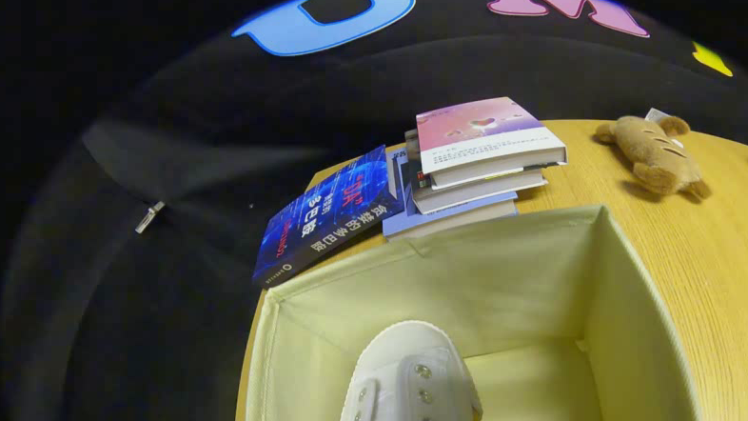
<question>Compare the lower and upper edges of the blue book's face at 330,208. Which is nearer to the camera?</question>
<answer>lower</answer>
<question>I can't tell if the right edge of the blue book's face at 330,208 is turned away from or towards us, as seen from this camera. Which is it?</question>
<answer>towards</answer>
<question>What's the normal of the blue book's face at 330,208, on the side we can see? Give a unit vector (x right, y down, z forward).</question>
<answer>(-0.60, -0.63, -0.50)</answer>
